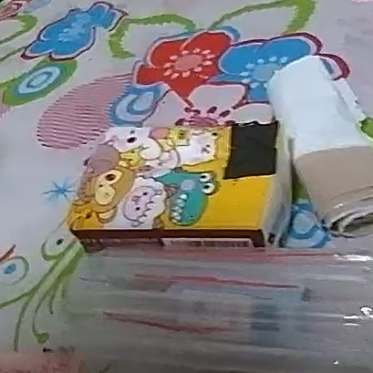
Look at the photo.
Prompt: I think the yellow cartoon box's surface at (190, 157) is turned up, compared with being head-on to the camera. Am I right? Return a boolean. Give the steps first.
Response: Normal (right, down, forward): (-0.28, -0.69, -0.67)
Result: true

